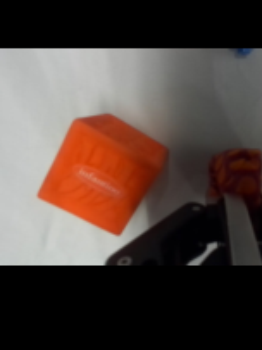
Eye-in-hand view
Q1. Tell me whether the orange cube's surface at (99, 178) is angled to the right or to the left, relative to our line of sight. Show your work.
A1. Normal (right, down, forward): x=-0.23, y=0.34, z=-0.91
Result: to the left

